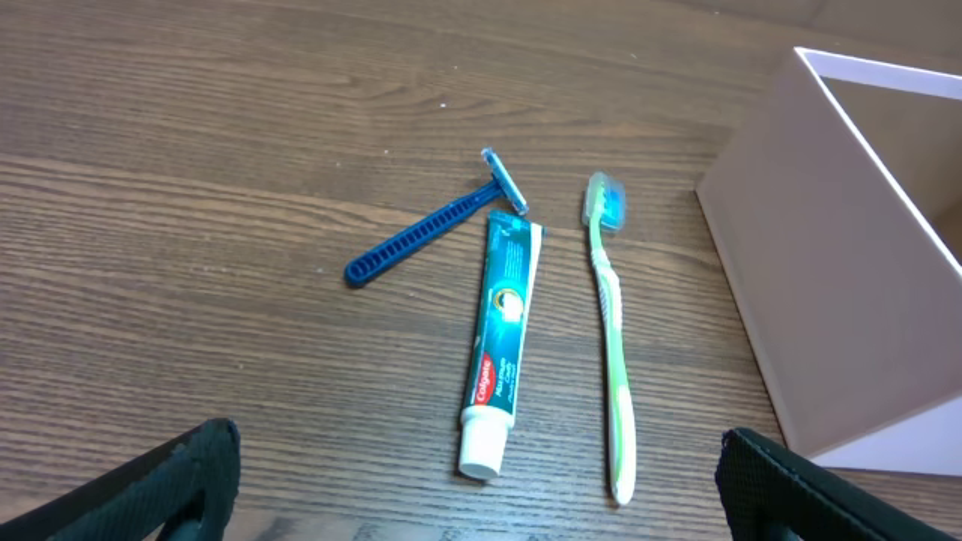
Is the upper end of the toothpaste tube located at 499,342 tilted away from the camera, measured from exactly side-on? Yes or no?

yes

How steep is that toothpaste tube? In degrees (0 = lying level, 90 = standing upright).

3 degrees

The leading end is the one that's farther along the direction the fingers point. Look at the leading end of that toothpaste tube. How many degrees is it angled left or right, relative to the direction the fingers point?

9 degrees right

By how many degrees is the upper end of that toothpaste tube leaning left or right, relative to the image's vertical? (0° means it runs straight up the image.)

9 degrees right

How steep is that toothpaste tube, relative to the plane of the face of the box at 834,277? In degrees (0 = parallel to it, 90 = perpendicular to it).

8 degrees

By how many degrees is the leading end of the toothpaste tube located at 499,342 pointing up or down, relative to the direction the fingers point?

22 degrees up

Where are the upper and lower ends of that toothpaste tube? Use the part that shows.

518,213 and 478,478

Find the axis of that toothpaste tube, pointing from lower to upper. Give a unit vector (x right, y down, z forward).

(0.15, -0.73, 0.66)

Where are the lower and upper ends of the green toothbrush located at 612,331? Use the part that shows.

630,504 and 595,172

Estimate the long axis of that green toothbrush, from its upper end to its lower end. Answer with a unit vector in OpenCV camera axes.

(-0.07, 0.78, -0.62)

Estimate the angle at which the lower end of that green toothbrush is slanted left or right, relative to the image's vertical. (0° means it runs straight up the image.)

6 degrees right

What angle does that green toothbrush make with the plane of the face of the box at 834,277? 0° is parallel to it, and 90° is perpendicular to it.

3 degrees

